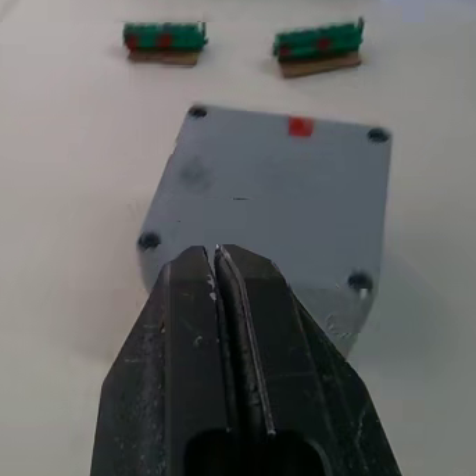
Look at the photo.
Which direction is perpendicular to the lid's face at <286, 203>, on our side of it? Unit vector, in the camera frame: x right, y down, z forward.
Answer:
[0.00, -0.58, -0.81]
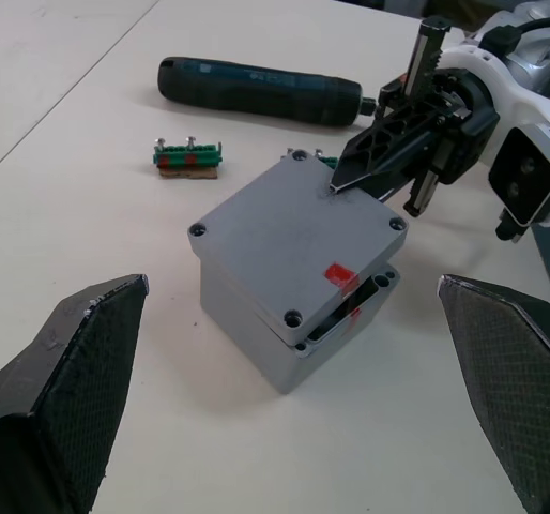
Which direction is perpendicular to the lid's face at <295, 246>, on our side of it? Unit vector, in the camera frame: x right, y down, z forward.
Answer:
[0.04, -0.55, -0.84]
